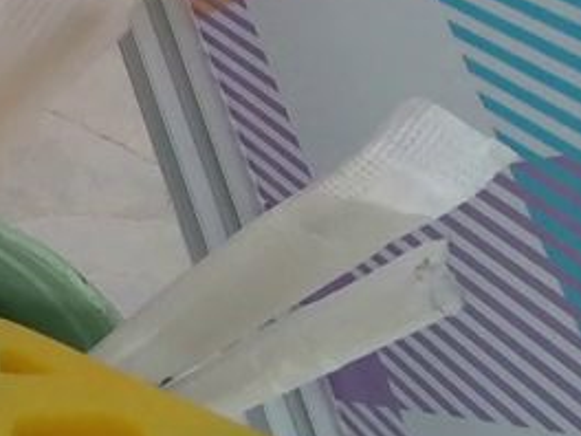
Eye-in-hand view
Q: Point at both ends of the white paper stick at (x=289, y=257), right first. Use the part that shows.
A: (x=481, y=122) and (x=111, y=382)
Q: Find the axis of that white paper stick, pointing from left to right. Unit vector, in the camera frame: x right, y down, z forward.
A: [0.72, -0.57, -0.40]
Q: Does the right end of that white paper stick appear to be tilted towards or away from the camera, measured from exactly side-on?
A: towards
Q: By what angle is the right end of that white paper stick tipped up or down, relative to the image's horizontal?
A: 35 degrees up
